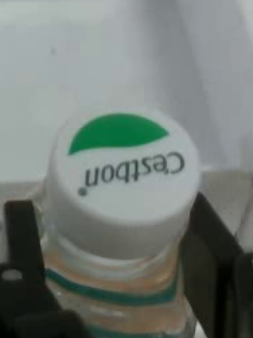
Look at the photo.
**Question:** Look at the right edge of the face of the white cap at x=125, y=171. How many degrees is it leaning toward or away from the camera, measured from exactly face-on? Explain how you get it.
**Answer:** Normal (right, down, forward): (0.06, -0.62, -0.78)
Result: 5 deg away

